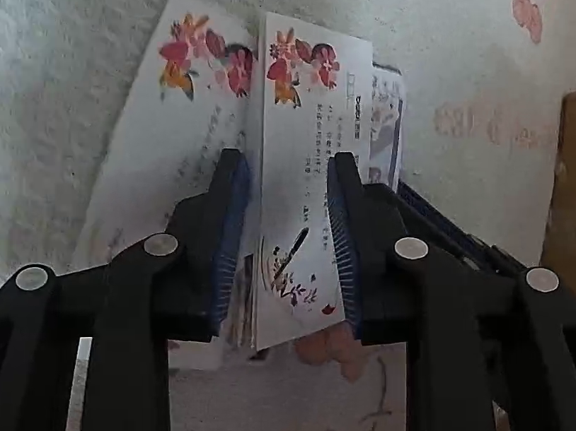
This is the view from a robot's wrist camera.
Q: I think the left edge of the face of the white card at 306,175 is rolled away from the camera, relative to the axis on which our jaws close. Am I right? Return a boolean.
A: False
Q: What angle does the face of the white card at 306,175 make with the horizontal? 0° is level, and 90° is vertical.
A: 2°
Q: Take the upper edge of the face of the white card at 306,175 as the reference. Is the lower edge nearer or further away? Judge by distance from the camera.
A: Further away
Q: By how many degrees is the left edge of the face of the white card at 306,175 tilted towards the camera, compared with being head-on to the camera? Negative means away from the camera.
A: 37
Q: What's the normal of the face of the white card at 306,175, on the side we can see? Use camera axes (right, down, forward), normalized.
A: (0.56, 0.20, -0.80)
